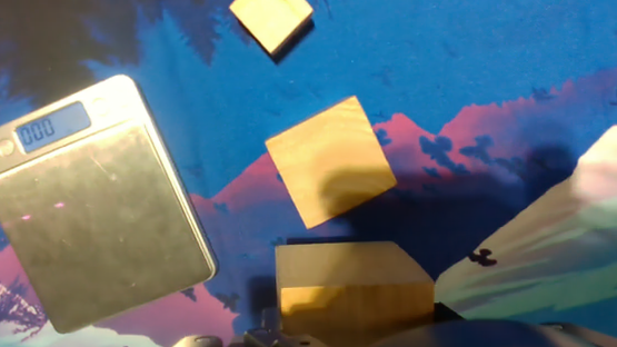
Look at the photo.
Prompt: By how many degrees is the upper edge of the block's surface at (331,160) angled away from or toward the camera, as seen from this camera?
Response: Toward by 6°.

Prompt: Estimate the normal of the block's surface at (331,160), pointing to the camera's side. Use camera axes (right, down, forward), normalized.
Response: (-0.01, 0.14, -0.99)

